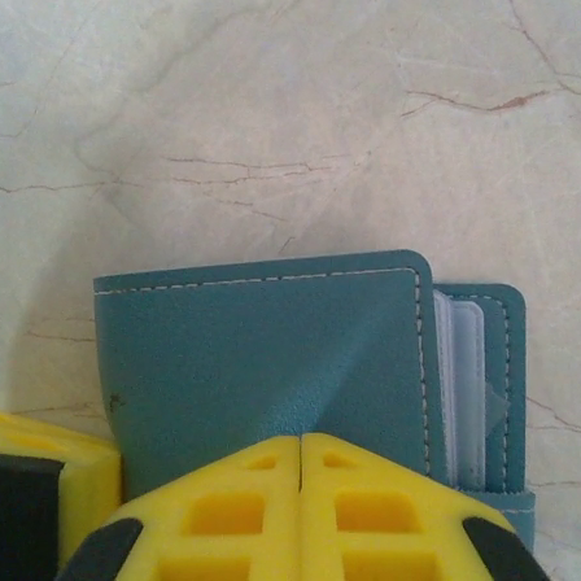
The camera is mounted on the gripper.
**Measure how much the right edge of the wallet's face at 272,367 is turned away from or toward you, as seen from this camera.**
Toward me by 6 deg

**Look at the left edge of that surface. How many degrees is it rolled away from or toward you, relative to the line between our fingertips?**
Away from me by 3 deg

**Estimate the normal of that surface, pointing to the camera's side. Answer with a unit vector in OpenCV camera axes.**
(-0.07, 0.06, -1.00)

